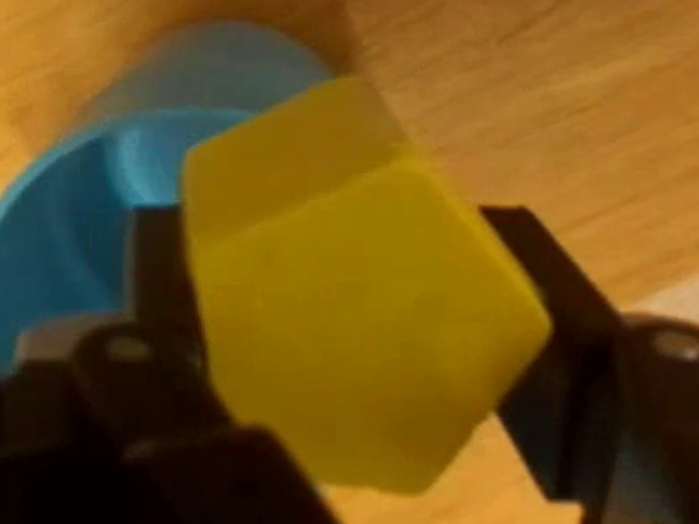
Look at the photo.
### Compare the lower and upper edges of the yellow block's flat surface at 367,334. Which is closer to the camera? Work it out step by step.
Normal (right, down, forward): (0.14, 0.28, -0.95)
Result: upper

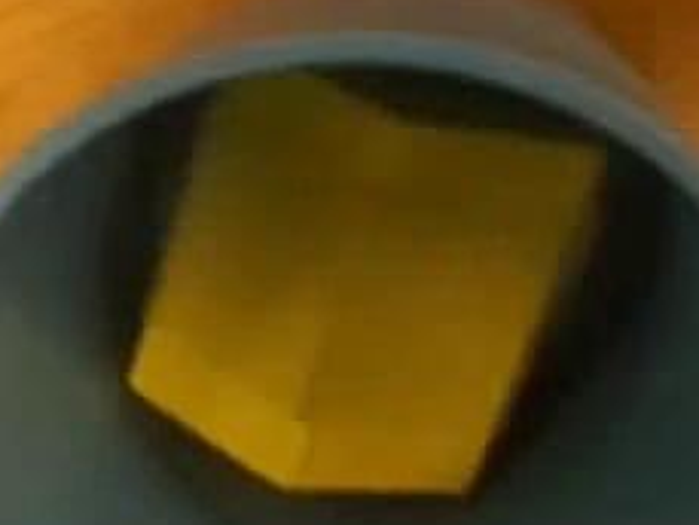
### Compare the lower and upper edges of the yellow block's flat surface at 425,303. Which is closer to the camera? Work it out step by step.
Normal (right, down, forward): (0.14, 0.33, -0.93)
Result: upper

